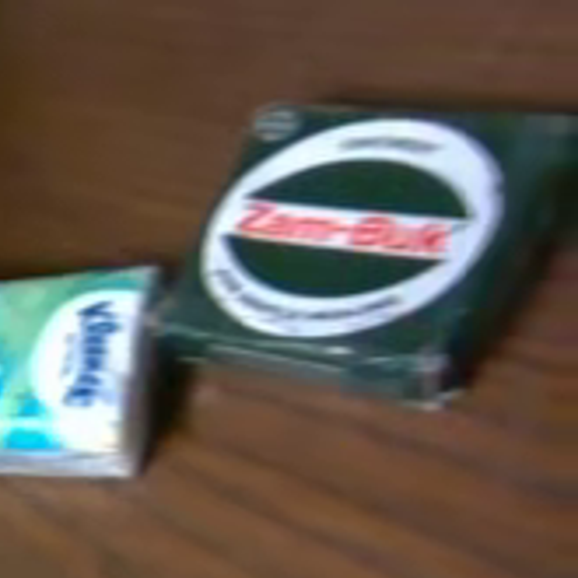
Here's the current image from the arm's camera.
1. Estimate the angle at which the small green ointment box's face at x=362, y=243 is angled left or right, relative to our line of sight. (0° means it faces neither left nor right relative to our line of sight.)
7° left
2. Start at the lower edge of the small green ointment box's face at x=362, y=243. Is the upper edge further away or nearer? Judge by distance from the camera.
Further away
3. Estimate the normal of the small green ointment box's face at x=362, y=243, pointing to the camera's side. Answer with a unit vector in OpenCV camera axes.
(-0.14, -0.44, -0.89)
